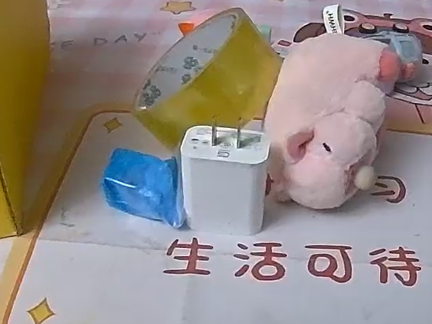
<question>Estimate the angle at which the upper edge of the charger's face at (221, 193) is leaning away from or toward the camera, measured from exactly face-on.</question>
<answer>41 degrees toward the camera.</answer>
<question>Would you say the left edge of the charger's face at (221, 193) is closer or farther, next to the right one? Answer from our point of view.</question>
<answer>Farther.</answer>
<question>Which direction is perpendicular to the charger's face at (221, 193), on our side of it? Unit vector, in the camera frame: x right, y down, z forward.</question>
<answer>[-0.17, 0.60, -0.78]</answer>
